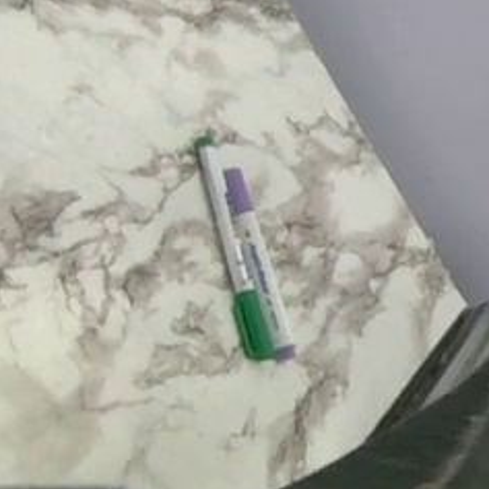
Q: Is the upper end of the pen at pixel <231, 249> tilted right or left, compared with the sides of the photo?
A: left
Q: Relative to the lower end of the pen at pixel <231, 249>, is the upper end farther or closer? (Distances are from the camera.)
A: farther
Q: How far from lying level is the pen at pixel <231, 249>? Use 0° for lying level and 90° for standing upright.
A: 0°
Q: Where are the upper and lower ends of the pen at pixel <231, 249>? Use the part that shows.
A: <201, 135> and <261, 360>
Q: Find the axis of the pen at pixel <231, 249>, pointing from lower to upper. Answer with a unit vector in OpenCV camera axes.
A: [-0.23, -0.92, 0.33]
